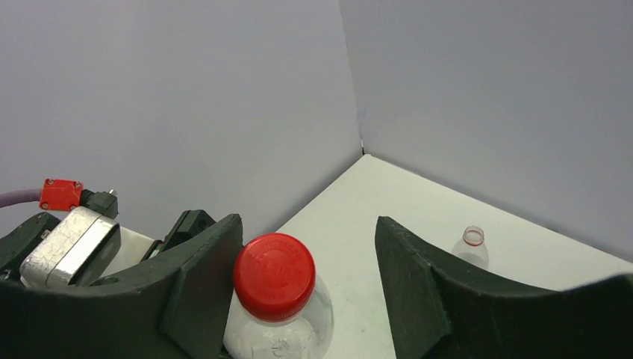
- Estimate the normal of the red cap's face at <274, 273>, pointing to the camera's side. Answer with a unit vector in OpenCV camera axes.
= x=0.10, y=-0.55, z=-0.83
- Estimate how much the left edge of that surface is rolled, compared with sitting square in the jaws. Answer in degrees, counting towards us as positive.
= 5
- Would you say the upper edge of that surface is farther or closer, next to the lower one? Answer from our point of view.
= Farther
